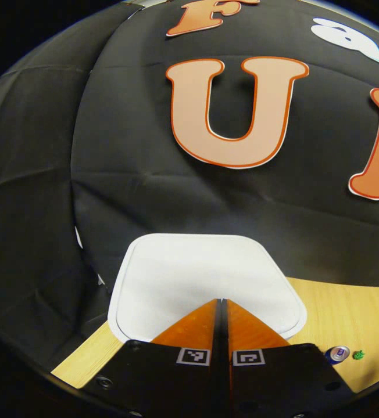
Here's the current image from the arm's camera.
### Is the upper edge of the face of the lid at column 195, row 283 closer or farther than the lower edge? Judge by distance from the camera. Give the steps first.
Normal (right, down, forward): [0.09, -0.93, -0.37]
Result: farther

